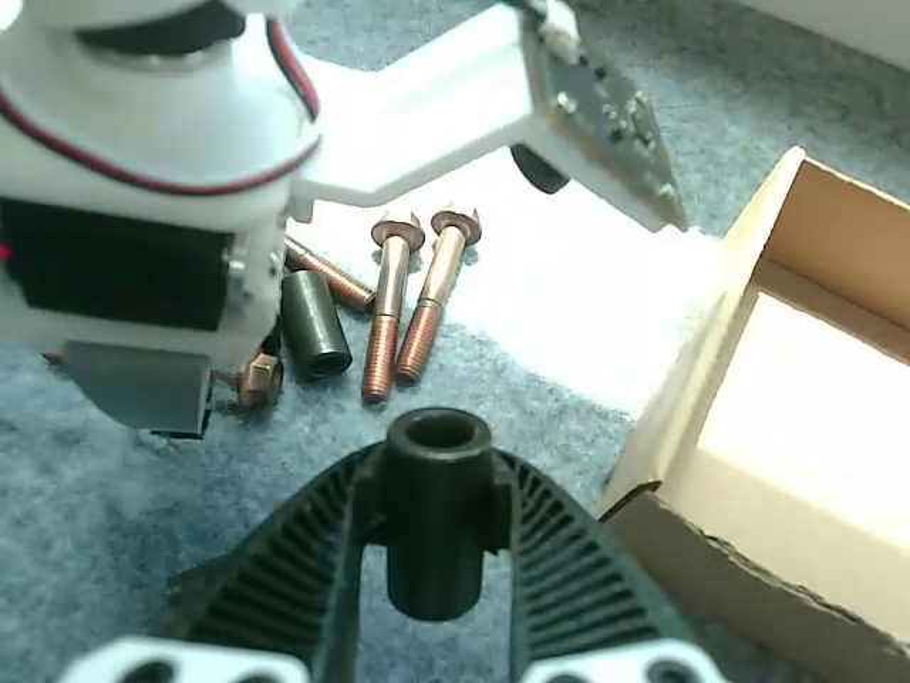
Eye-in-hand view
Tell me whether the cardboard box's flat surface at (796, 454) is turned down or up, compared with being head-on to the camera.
up
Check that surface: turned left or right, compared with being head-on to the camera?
right
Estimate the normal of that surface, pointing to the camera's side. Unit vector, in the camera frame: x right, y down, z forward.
(0.13, -0.52, -0.84)
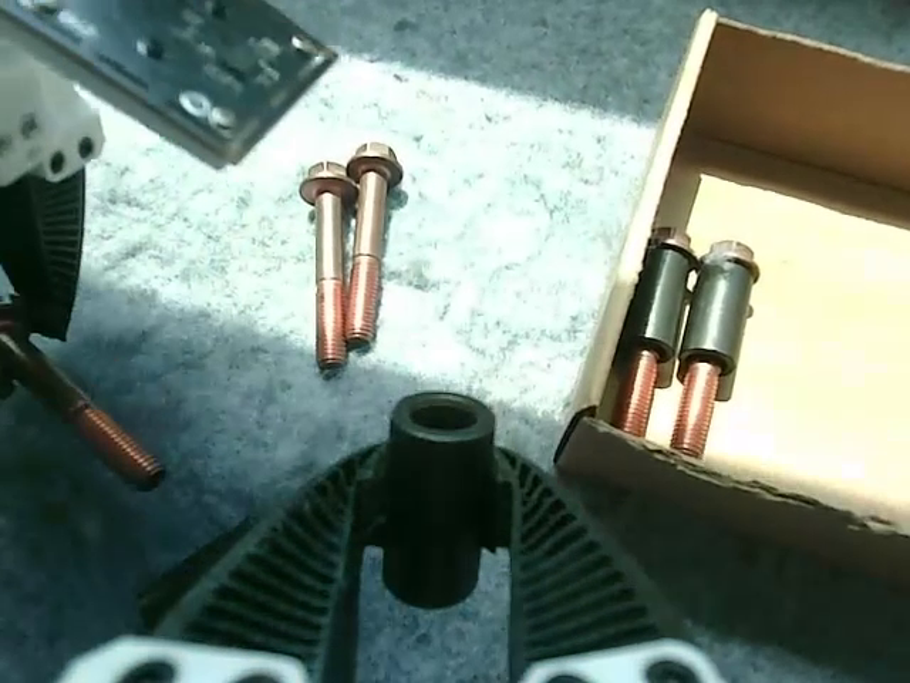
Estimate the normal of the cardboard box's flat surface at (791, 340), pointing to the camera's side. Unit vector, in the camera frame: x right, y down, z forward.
(0.01, -0.44, -0.90)
